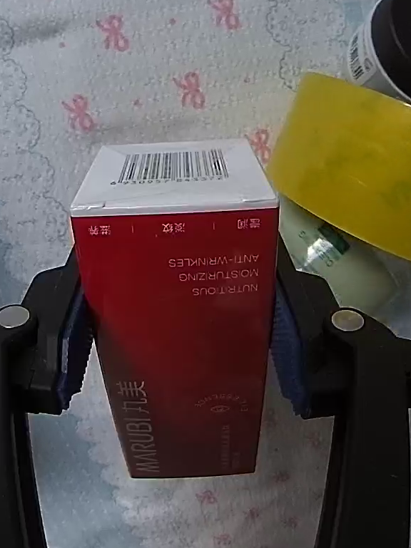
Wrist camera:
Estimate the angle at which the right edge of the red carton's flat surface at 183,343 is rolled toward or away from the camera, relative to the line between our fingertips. toward by 3 degrees
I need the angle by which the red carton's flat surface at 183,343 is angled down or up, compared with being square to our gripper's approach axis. down by 2 degrees
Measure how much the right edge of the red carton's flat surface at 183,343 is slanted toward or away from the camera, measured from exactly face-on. toward by 4 degrees
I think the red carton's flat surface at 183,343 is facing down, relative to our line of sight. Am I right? yep
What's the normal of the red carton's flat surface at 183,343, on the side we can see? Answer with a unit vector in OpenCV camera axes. [0.00, 0.59, -0.81]
